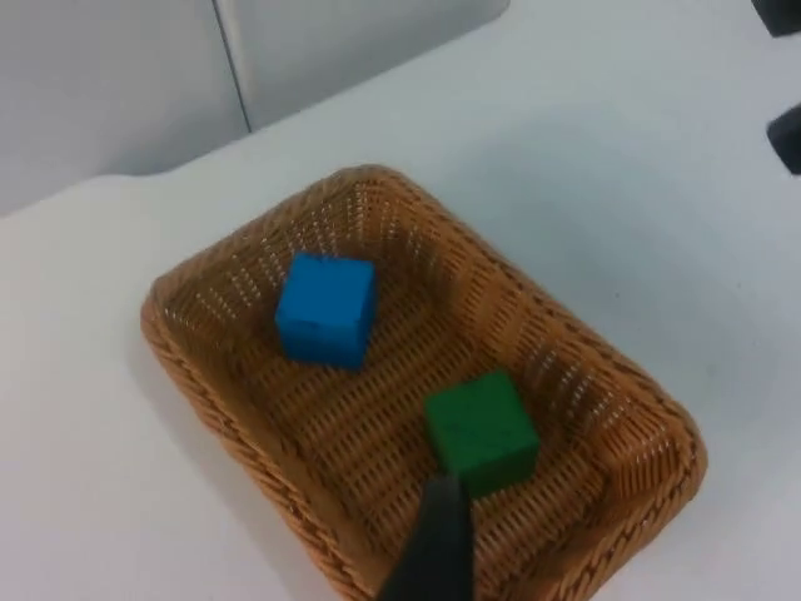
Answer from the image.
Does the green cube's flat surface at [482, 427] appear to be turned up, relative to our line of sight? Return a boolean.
true
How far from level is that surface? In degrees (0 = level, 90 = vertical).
2 deg
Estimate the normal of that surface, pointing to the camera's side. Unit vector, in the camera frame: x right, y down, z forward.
[-0.08, -0.56, -0.82]
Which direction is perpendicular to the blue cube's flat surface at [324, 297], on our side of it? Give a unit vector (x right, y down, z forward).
[-0.02, -0.54, -0.84]
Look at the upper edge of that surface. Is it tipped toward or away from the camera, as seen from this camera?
away
